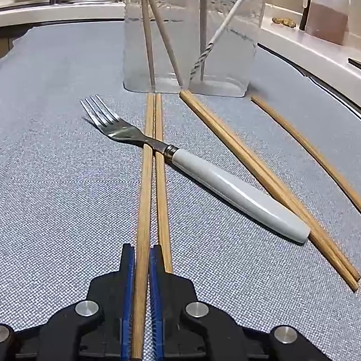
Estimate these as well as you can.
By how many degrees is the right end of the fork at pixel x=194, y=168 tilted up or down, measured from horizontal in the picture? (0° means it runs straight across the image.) 29 deg down.
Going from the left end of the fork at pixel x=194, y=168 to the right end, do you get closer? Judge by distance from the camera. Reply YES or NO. YES
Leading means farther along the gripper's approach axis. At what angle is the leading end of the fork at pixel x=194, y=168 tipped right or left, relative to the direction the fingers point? 47 deg left.
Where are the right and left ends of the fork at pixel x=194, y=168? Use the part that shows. x=308, y=236 and x=77, y=105
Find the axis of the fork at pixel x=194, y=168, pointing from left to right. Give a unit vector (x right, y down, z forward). (0.77, 0.46, -0.45)
